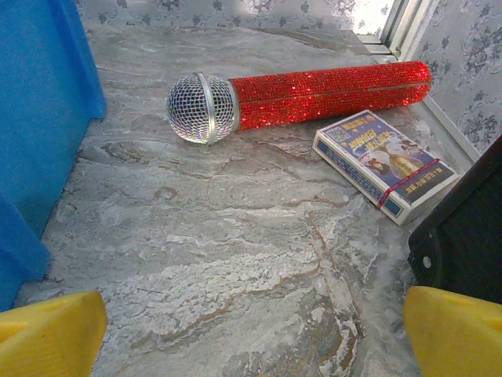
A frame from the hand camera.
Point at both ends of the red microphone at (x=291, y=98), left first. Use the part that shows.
(x=167, y=116) and (x=431, y=79)
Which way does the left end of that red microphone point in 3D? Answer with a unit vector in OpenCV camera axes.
[-0.92, 0.22, -0.33]
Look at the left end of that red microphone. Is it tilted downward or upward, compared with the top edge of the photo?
Downward.
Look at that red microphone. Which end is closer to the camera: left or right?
The left end.
